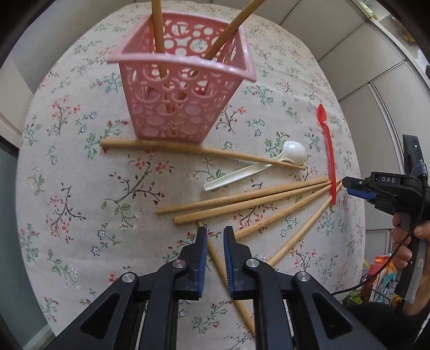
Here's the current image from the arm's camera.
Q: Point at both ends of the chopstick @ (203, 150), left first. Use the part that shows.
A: (100, 142) and (305, 168)
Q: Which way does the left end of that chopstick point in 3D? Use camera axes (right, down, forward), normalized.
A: x=-0.96, y=-0.10, z=-0.26
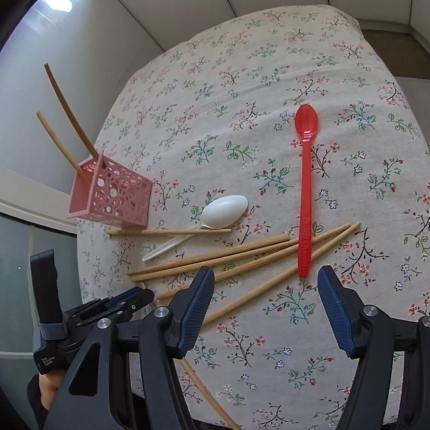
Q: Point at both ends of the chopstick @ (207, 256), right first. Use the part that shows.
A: (289, 236) and (127, 273)
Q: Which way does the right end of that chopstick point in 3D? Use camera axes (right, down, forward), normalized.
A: x=0.87, y=-0.27, z=-0.42
